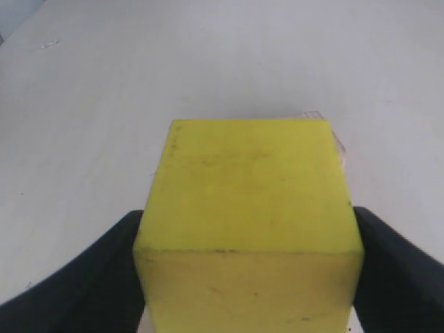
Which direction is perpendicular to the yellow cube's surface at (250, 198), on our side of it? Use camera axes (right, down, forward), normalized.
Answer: [-0.03, -0.77, -0.63]
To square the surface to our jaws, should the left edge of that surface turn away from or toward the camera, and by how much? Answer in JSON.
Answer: {"turn": "toward", "degrees": 1}
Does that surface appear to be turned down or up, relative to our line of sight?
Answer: Up.
